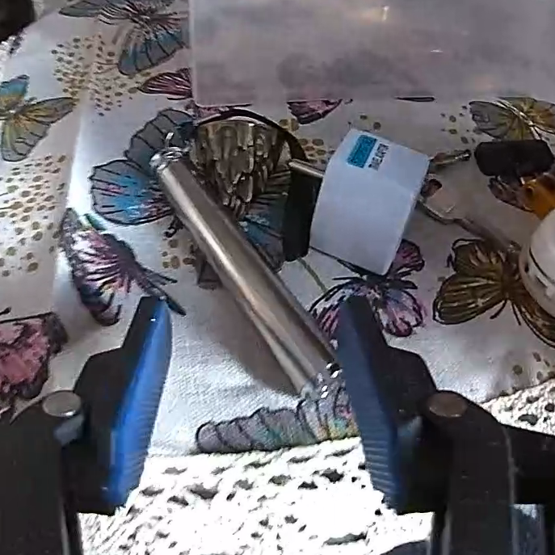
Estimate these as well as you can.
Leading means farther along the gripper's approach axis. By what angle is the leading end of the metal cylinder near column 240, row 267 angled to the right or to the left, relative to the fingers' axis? 34 degrees to the left
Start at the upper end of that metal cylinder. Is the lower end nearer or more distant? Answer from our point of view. nearer
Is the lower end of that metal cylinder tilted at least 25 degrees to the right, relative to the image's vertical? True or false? true
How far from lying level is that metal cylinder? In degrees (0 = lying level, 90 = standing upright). 1 degree
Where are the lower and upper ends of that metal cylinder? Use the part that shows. column 324, row 379 and column 159, row 152
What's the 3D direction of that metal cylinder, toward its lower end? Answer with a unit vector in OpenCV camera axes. (0.54, 0.70, -0.46)
